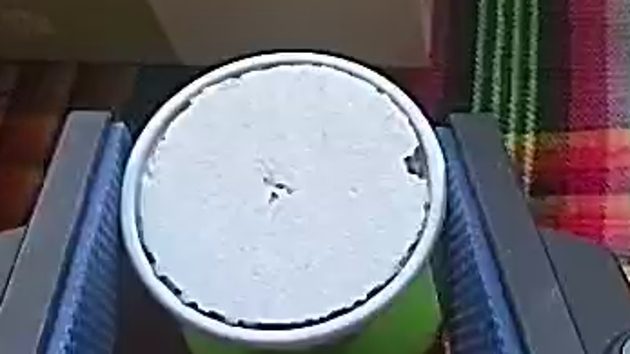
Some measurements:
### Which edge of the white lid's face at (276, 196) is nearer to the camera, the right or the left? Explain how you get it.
Normal (right, down, forward): x=-0.13, y=-0.43, z=-0.90
Result: The right edge.

